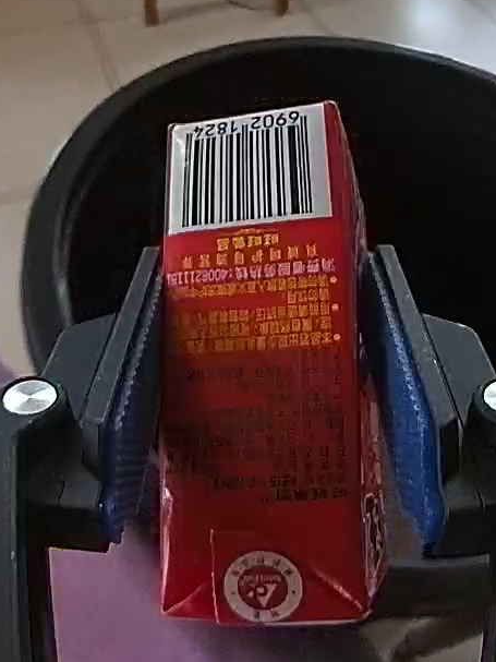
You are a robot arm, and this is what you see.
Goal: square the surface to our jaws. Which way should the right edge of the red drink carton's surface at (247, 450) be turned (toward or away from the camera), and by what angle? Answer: turn it away from the camera by 13 degrees
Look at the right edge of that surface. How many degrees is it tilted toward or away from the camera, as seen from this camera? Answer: toward by 13 degrees
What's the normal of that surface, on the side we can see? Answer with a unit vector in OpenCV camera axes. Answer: x=-0.22, y=-0.14, z=-0.96
